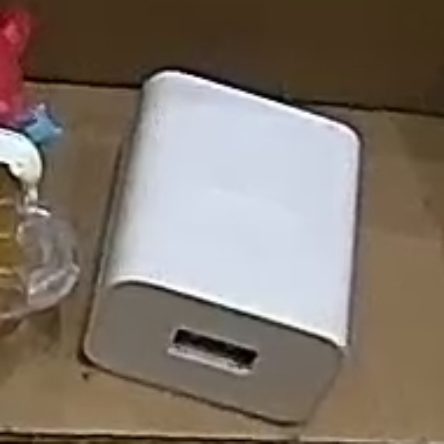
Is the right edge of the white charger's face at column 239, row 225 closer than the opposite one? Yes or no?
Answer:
no
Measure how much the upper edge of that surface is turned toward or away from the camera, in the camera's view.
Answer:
away from the camera by 39°
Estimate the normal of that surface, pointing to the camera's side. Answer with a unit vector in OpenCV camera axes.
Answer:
x=0.27, y=-0.60, z=-0.75
